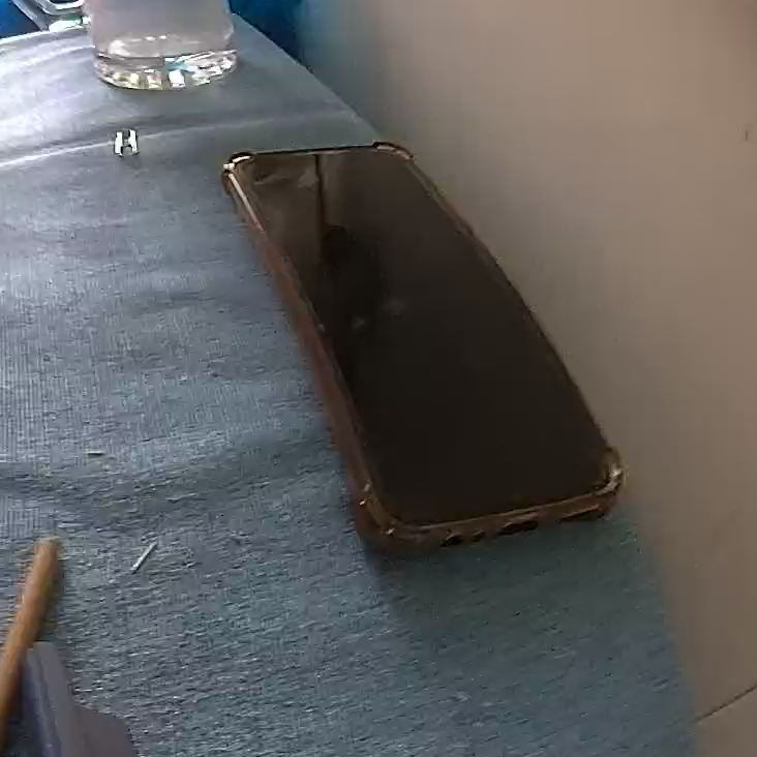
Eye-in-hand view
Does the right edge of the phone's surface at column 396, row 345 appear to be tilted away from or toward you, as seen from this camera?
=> away from me
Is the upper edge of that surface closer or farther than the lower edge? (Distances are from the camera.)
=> farther
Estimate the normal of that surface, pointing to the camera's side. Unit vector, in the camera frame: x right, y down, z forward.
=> (0.16, -0.66, -0.73)
